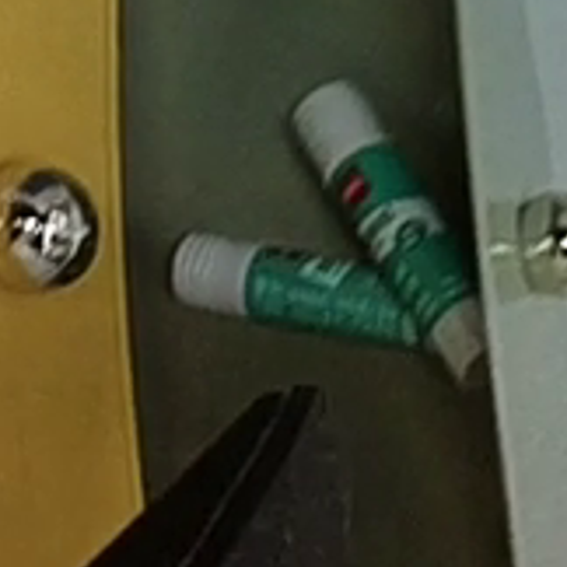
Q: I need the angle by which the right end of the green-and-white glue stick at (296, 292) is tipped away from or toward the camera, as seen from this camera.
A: toward the camera by 29 degrees
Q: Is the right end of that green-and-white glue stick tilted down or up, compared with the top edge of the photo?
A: down
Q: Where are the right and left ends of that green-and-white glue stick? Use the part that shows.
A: (423, 320) and (171, 260)
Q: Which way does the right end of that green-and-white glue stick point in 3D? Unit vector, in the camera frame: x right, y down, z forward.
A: [0.86, 0.19, -0.48]
